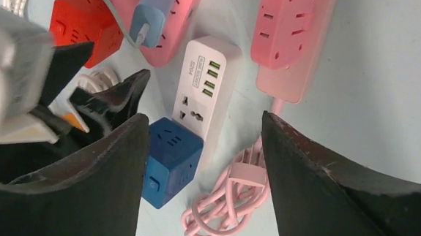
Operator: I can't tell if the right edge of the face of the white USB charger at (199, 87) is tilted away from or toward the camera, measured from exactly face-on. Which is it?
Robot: Toward
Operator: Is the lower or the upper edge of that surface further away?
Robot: Lower
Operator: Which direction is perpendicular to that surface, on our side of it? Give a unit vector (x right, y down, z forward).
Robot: (-0.54, 0.35, -0.77)
